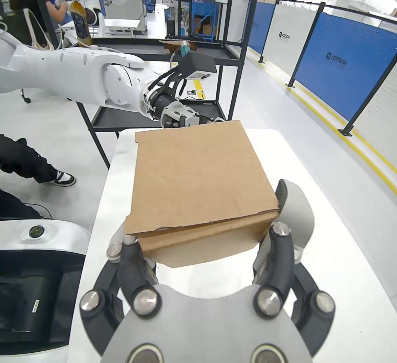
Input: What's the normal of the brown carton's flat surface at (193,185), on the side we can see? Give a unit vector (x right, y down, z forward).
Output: x=-0.08, y=-0.57, z=-0.82
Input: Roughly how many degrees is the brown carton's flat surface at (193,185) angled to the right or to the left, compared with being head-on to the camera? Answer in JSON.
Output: {"direction": "left", "degrees": 7}
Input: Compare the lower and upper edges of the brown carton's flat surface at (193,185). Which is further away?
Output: upper
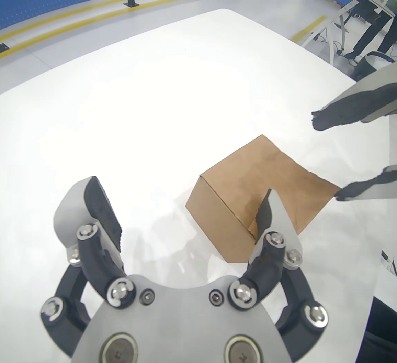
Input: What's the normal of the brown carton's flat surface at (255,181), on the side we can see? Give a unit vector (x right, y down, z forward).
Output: x=0.18, y=-0.40, z=-0.90
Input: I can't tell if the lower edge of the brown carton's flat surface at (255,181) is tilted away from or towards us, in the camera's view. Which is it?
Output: towards
